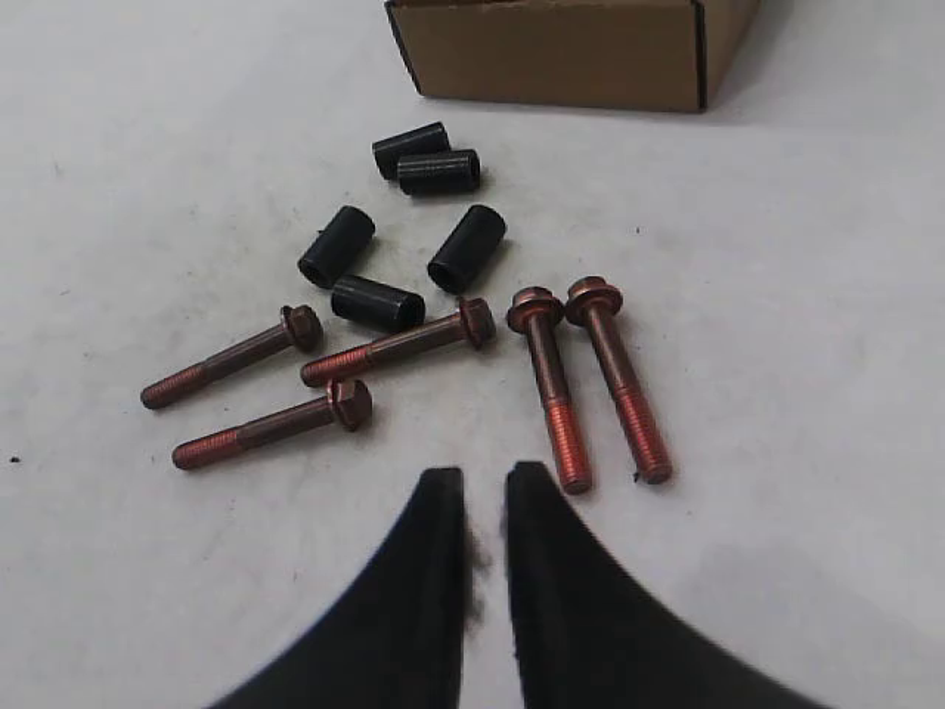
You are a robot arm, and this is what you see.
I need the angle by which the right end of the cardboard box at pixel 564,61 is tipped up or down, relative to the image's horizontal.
1° down
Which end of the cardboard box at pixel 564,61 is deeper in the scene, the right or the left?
The left end
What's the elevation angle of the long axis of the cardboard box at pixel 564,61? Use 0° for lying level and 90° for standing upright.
1°
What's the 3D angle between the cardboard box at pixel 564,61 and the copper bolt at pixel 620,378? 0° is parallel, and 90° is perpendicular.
51°
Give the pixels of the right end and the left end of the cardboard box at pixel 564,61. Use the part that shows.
750,64 and 387,56
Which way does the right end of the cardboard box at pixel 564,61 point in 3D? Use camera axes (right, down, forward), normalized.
x=0.83, y=0.23, z=-0.50
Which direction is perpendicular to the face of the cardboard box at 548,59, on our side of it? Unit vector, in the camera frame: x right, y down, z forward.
x=-0.49, y=0.75, z=-0.45
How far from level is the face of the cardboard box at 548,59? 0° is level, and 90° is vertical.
89°
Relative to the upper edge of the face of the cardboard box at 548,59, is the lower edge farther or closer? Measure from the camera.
Farther
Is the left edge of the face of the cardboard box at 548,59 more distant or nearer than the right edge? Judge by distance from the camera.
More distant
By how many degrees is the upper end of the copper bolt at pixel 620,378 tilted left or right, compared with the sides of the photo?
21° left
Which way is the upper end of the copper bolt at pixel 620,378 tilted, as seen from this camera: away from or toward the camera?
Away from the camera
